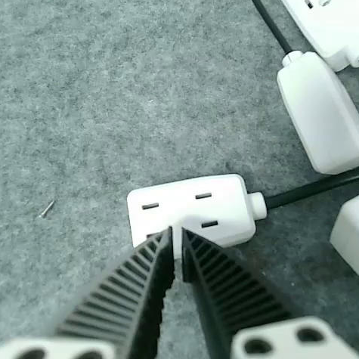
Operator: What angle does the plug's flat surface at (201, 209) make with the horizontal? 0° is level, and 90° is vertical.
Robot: 6 degrees.
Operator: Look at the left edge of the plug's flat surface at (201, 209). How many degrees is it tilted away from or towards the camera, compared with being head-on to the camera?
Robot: 1 degree away.
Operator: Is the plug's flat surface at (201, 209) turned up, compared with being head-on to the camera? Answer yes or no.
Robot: Yes.
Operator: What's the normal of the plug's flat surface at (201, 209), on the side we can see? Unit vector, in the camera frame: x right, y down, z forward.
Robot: (-0.07, -0.25, -0.96)
